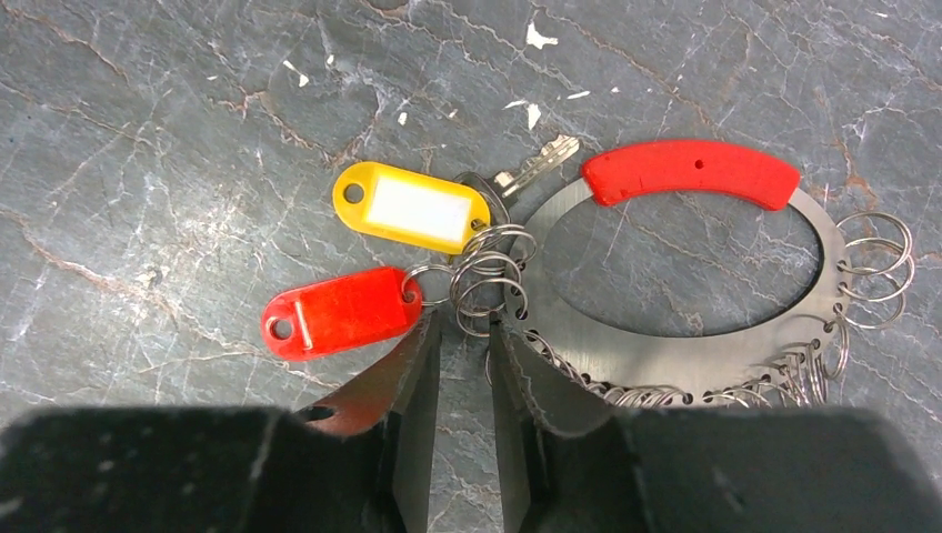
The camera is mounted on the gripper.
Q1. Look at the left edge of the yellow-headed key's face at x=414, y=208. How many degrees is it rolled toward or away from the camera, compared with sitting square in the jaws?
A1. toward by 8°

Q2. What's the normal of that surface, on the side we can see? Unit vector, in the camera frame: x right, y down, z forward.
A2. x=0.15, y=0.02, z=-0.99

